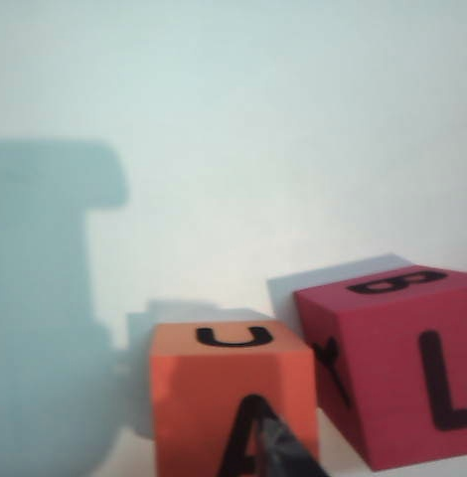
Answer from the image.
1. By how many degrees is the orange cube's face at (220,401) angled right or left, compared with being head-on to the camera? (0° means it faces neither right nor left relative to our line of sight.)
Right by 4°
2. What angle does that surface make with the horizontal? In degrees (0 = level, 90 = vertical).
2°
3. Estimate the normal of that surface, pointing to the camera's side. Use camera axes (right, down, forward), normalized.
(0.10, 0.00, -1.00)
